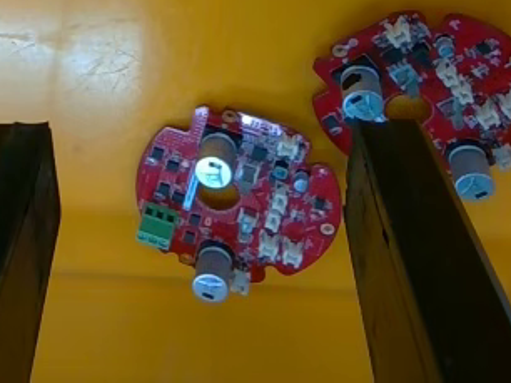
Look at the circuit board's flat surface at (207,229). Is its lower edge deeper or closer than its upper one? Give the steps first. Normal (right, down, forward): (-0.09, 0.69, -0.72)
Result: Deeper
